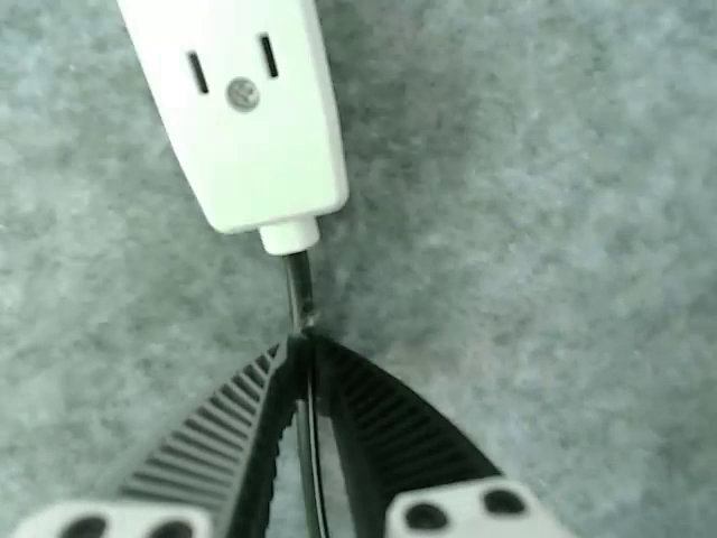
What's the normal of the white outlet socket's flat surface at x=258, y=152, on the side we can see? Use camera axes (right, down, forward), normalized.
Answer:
(0.00, 0.52, -0.85)
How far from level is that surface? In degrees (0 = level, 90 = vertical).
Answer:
21°
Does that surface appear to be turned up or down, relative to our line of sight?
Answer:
down
